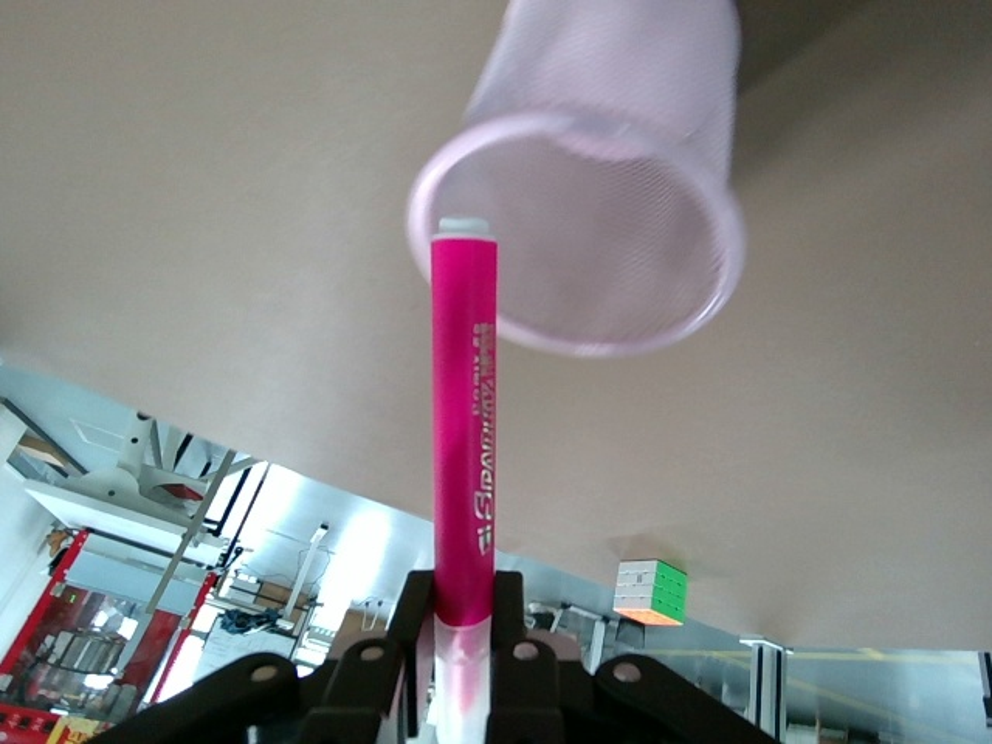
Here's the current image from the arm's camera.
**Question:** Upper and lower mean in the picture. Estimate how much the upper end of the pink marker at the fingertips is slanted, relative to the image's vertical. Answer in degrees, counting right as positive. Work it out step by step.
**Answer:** Ends: upper (x=467, y=219); lower (x=463, y=742)
Result: 1

